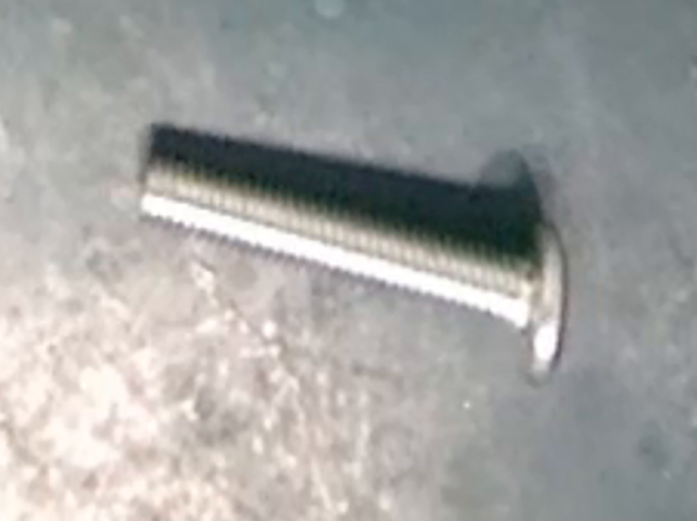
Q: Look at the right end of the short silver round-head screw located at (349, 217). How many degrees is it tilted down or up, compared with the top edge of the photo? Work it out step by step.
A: Ends: right (571, 268); left (137, 169)
Result: Down by 13 deg.
